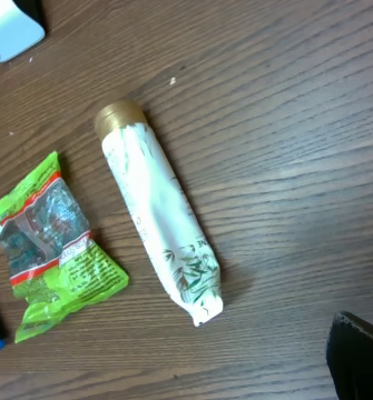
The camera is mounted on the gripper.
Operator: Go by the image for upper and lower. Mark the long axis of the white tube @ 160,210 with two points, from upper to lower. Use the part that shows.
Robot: 113,103 and 208,320
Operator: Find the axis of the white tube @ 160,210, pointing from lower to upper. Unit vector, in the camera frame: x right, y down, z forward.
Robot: x=-0.41, y=-0.90, z=0.15
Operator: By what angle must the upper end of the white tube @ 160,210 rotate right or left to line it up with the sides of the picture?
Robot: turn it 24 degrees right
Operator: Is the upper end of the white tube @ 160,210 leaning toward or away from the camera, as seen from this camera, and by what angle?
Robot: 9 degrees away
